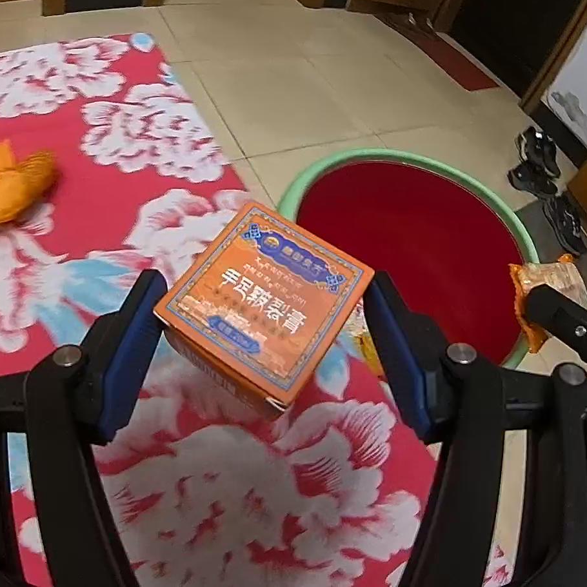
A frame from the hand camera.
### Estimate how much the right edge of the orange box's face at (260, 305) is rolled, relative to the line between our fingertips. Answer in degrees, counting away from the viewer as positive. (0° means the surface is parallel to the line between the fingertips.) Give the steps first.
Normal (right, down, forward): [0.15, -0.39, -0.91]
Line between the fingertips: [1.00, -0.01, 0.07]
Result: 5

